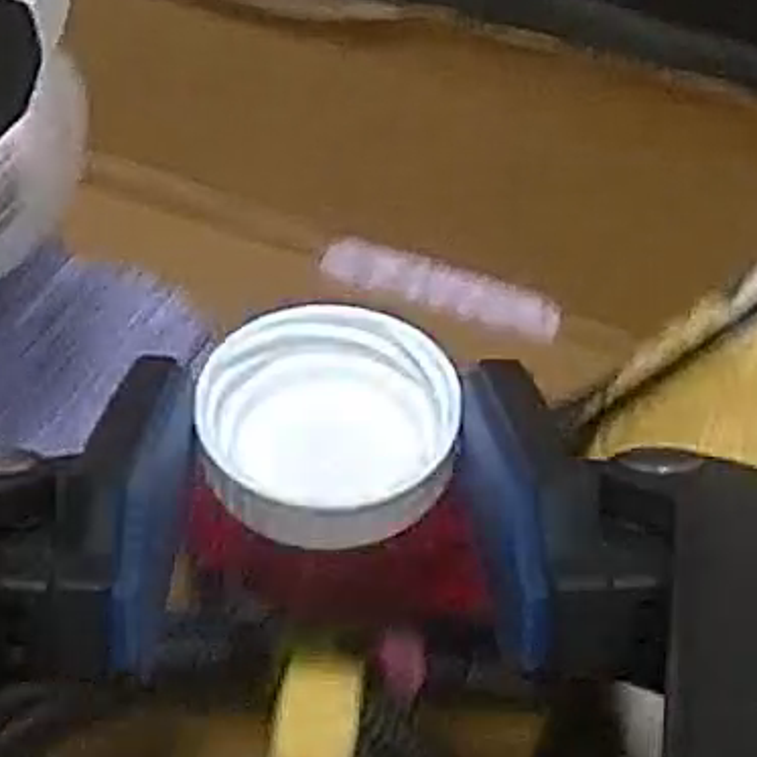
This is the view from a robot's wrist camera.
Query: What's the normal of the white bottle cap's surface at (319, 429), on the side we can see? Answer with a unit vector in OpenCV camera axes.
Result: (0.02, -0.59, -0.81)
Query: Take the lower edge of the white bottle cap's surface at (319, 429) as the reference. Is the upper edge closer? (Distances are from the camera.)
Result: No
